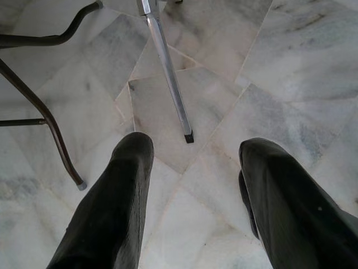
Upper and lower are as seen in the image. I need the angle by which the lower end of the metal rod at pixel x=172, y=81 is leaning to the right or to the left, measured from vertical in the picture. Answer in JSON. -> {"direction": "right", "degrees": 17}
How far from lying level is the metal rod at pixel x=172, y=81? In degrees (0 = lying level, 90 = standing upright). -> 62°
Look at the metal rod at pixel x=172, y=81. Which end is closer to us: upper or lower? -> The upper end
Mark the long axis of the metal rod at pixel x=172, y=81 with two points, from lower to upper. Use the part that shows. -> x=191, y=142 and x=150, y=12
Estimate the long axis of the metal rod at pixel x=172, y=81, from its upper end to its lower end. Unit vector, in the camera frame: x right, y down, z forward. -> [0.22, 0.58, 0.79]
